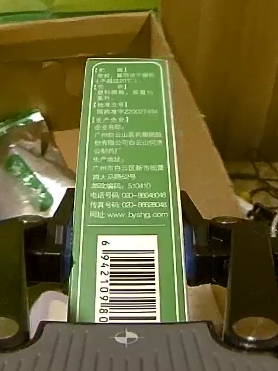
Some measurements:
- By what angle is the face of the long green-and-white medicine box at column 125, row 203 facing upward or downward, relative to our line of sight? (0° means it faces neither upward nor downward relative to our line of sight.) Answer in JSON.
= {"direction": "up", "degrees": 30}
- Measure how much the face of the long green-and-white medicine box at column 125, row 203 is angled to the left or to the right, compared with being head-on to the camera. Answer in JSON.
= {"direction": "none", "degrees": 0}
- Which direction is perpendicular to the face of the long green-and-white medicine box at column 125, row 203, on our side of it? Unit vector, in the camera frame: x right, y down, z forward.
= (0.02, -0.53, -0.85)
